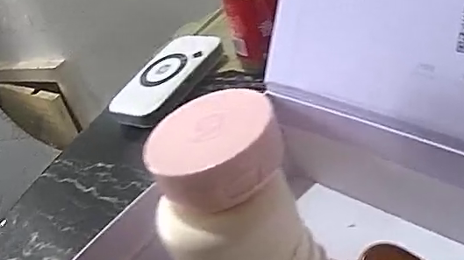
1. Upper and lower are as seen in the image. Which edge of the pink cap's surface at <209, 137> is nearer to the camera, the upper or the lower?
lower
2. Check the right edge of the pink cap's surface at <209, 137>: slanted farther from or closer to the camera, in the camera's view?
closer
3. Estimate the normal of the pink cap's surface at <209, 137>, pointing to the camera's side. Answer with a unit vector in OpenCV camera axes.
(-0.33, -0.78, -0.53)
